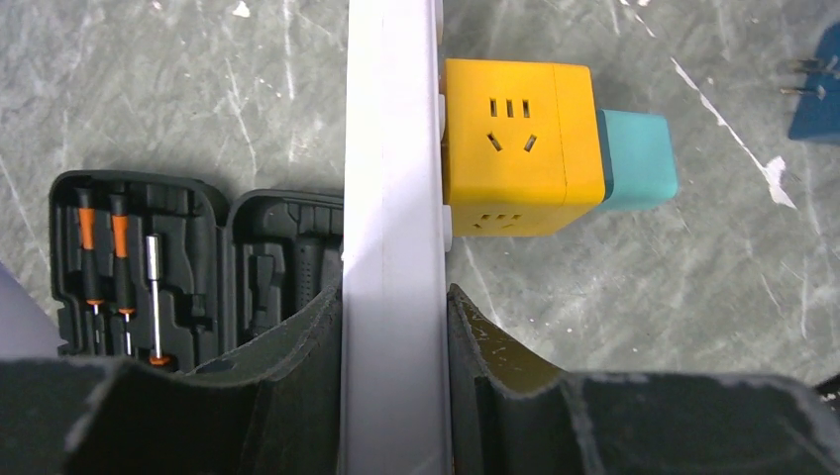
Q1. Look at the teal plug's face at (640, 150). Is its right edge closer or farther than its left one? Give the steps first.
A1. Normal (right, down, forward): (0.17, -0.20, -0.96)
Result: Farther.

